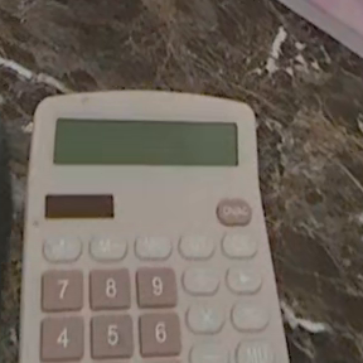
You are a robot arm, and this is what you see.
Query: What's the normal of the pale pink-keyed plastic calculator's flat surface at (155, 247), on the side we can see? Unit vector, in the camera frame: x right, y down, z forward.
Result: x=0.25, y=-0.49, z=-0.84
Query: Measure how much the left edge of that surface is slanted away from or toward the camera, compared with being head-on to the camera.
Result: 15° toward
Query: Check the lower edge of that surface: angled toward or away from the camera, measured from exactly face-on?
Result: toward
